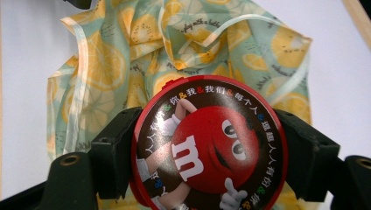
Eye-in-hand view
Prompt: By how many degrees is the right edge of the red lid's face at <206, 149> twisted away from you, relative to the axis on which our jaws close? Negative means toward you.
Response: 1

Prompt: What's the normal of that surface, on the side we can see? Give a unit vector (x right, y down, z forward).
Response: x=0.02, y=-0.11, z=-0.99

